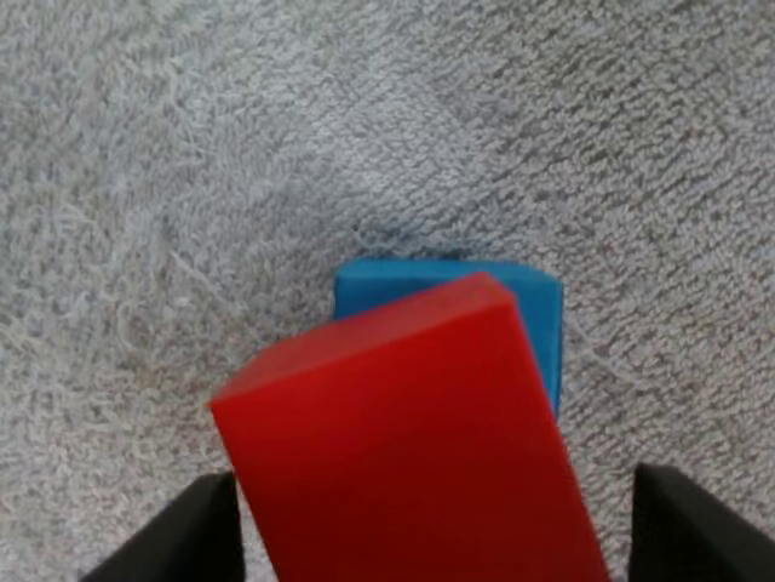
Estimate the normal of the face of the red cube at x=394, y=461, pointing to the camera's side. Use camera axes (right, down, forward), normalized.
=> (0.10, 0.12, -0.99)
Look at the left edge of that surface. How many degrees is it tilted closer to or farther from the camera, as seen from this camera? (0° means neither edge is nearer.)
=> 7 degrees closer to the camera
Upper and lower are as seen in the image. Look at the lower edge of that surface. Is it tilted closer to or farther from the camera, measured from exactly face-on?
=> farther from the camera
